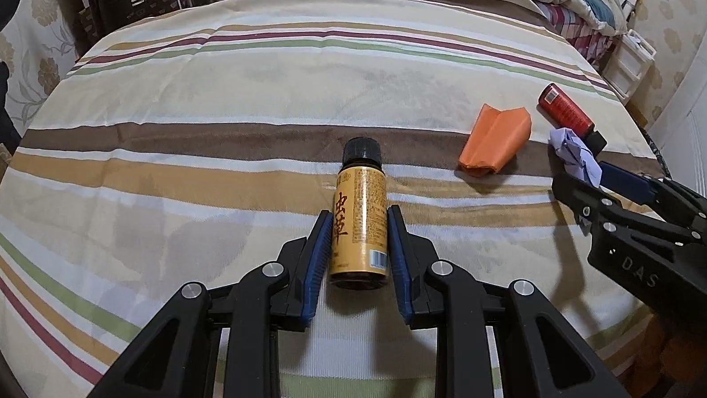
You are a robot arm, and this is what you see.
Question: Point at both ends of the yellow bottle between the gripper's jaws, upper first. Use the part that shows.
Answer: [362, 136] and [358, 289]

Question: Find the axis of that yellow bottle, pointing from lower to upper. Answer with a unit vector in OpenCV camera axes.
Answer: [0.04, -0.87, 0.49]

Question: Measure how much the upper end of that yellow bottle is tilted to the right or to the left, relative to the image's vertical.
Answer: to the right by 1 degree

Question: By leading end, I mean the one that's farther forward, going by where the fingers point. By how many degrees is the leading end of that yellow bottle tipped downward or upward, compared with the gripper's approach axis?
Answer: upward by 35 degrees

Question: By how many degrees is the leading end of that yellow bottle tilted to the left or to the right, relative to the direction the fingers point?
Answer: to the right by 2 degrees

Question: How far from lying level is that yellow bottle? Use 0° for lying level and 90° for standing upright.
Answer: 2 degrees

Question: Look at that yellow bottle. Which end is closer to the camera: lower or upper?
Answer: the lower end

